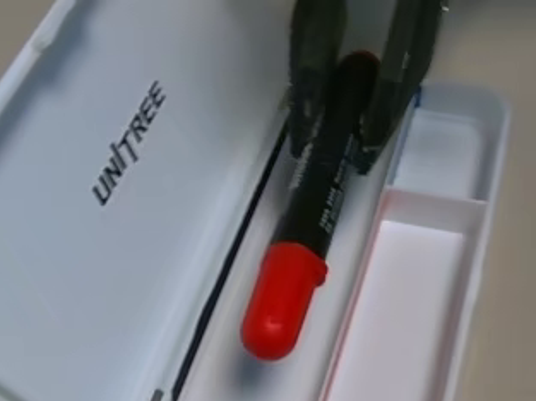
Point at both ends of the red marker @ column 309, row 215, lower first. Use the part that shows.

column 261, row 359 and column 365, row 52

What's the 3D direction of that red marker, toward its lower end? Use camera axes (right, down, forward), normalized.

(-0.26, 0.68, -0.68)

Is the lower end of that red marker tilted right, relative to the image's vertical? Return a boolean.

false

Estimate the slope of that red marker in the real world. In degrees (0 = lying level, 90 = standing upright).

1 deg

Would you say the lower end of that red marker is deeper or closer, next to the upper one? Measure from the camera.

closer

